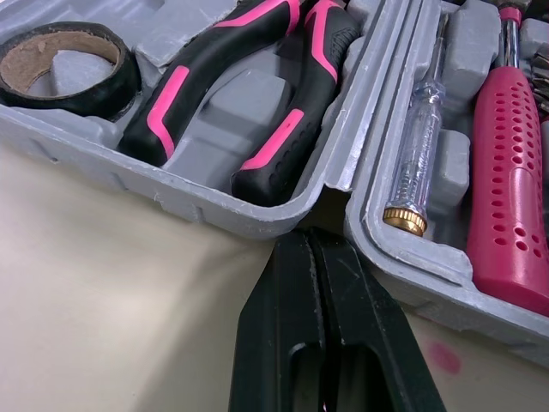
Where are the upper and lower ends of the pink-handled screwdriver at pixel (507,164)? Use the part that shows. (502,7) and (511,311)
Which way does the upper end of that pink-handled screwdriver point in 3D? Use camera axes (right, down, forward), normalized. [0.36, -0.76, 0.54]
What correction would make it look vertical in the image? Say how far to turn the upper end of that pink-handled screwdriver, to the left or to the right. turn it right by 2 degrees
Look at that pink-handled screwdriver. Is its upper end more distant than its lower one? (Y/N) Y
